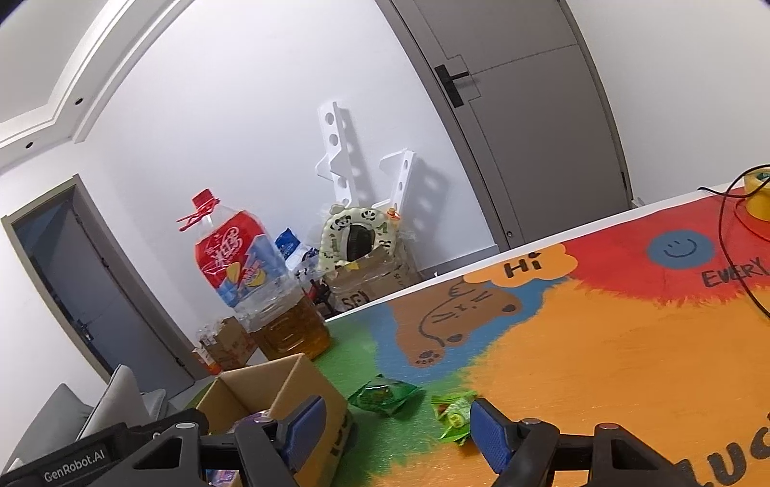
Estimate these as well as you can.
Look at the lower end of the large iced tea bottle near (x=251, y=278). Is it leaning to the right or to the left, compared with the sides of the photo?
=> Right.
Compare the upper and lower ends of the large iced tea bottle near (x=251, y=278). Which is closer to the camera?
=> Upper.
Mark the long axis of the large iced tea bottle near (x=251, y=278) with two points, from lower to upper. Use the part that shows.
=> (x=308, y=362) and (x=199, y=193)
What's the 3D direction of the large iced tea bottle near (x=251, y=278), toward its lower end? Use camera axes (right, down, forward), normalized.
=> x=0.45, y=0.86, z=0.24
